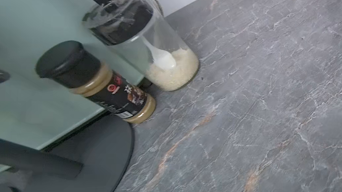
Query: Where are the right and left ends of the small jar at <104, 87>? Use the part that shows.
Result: <148, 117> and <49, 49>
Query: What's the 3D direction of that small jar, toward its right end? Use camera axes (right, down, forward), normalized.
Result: (0.57, 0.55, 0.61)
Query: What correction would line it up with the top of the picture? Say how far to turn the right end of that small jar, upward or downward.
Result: Turn it up by 35°
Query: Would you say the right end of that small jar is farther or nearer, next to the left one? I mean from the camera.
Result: Farther
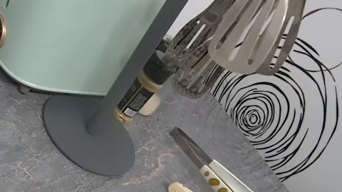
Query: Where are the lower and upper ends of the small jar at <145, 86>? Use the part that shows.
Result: <118, 119> and <175, 50>
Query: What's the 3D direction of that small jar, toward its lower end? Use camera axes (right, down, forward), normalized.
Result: (-0.63, 0.66, 0.42)
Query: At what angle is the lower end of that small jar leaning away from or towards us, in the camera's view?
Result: Away by 27°
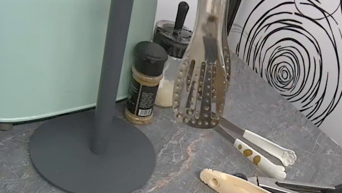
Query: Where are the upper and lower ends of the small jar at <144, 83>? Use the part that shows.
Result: <152, 42> and <136, 123>
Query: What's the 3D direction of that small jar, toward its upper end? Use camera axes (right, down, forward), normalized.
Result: (0.24, -0.80, -0.56)
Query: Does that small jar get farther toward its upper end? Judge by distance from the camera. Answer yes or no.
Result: No
